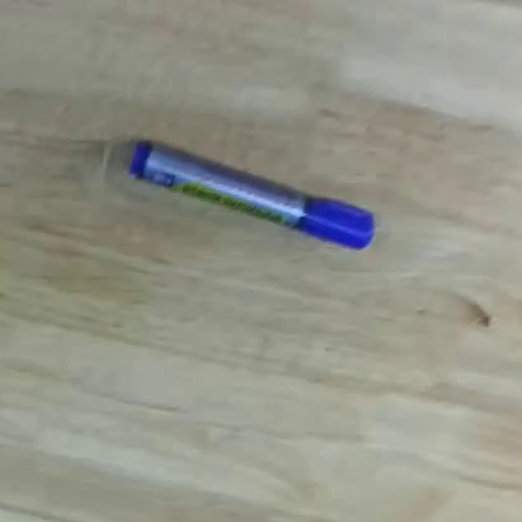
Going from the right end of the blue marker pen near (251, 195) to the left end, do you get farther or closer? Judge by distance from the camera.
closer
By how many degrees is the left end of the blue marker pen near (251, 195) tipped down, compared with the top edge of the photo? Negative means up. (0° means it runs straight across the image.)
-17
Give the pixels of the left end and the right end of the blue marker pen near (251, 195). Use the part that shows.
(130, 157) and (373, 233)
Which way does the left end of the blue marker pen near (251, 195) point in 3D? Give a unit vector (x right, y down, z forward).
(-0.93, -0.30, -0.21)
